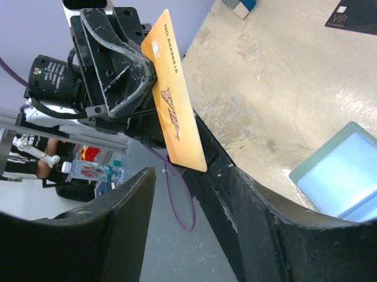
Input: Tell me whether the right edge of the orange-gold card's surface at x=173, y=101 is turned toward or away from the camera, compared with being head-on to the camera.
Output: Toward.
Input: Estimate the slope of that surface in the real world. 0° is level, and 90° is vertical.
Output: 31°.
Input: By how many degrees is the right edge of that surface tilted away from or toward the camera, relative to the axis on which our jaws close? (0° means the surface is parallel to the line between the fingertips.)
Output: 59° toward.
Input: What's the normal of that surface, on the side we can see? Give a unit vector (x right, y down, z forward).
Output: [-0.87, 0.27, -0.42]
